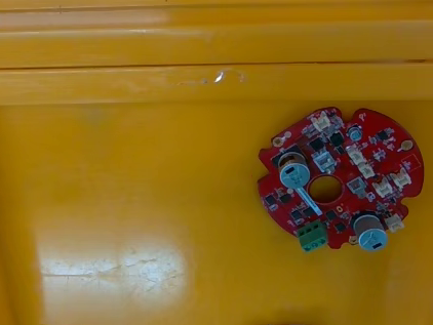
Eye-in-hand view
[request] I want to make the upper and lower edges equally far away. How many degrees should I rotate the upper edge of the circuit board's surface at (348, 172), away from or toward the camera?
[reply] Turn it 30° away from the camera
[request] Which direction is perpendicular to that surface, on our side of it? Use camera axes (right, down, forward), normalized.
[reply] (-0.06, 0.47, -0.88)
